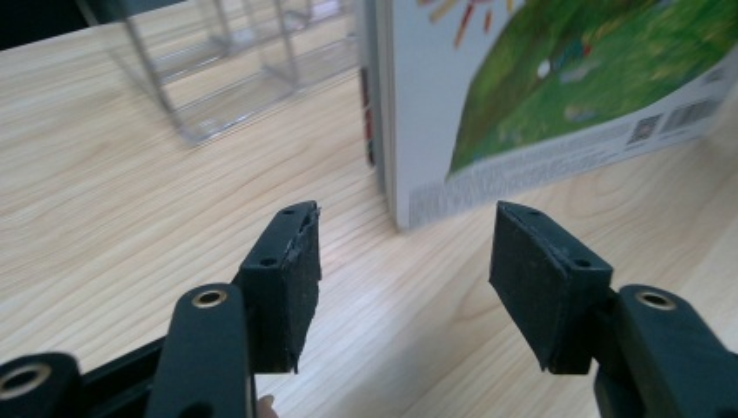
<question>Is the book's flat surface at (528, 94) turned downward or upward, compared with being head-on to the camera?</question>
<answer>Downward</answer>
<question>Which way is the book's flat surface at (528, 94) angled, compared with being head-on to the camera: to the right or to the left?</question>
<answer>To the right</answer>
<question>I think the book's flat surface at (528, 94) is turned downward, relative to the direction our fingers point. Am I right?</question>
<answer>Yes</answer>
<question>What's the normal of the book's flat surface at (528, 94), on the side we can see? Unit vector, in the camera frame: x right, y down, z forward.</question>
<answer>x=0.34, y=0.62, z=-0.71</answer>
